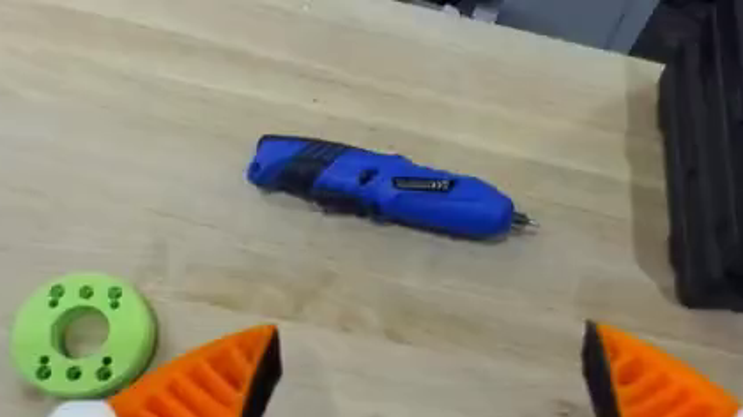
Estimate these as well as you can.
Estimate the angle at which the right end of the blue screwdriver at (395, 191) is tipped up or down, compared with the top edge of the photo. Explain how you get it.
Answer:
Ends: right (534, 226); left (251, 154)
Result: Down by 14°
